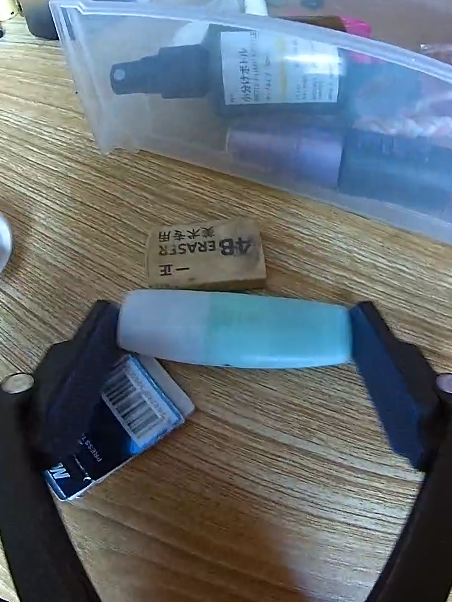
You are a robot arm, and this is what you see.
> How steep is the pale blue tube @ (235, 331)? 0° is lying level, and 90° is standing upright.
1 degree.
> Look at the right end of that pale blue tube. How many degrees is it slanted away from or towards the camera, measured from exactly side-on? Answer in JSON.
{"direction": "none", "degrees": 0}
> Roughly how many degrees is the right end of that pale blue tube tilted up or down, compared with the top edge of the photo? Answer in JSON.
{"direction": "down", "degrees": 4}
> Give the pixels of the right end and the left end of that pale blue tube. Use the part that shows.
(352, 336) and (118, 318)
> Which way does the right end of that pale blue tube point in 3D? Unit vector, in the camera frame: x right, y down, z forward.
[1.00, 0.08, -0.03]
